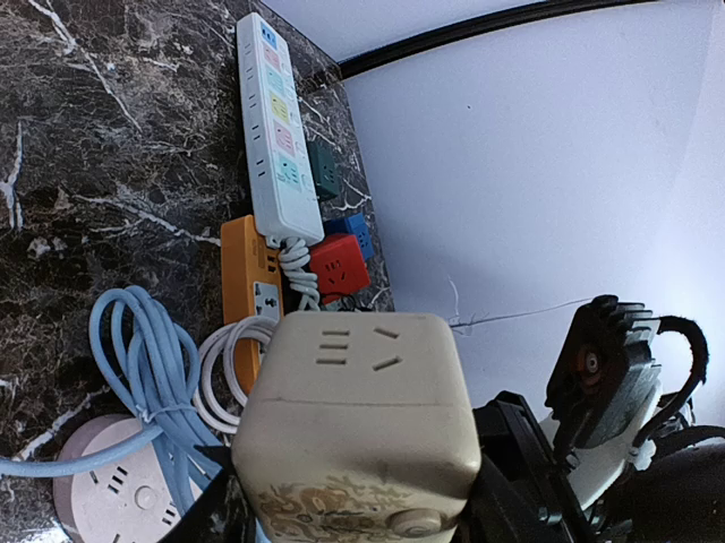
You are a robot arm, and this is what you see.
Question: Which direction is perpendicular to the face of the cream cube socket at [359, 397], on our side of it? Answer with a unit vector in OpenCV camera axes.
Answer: [0.01, -0.87, -0.50]

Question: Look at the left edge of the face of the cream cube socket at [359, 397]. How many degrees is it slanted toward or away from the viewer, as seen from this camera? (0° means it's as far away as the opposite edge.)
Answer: 0 degrees.

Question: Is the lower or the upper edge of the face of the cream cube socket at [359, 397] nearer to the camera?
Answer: Lower.

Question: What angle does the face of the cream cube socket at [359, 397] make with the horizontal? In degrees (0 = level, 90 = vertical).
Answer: 69 degrees.

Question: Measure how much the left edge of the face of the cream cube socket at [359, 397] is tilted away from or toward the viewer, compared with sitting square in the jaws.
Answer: 1 degree toward.

